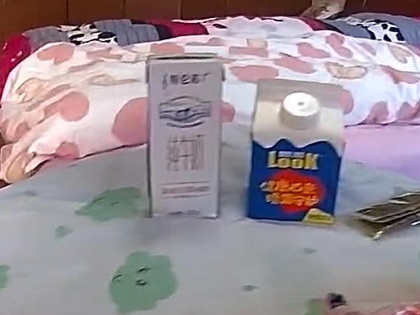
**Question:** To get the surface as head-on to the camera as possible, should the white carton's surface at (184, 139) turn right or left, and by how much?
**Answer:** Turn it left by 2°

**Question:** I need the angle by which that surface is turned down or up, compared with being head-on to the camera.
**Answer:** Down by 17°

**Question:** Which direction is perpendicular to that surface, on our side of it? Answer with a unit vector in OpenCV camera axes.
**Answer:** [0.07, 0.33, -0.94]

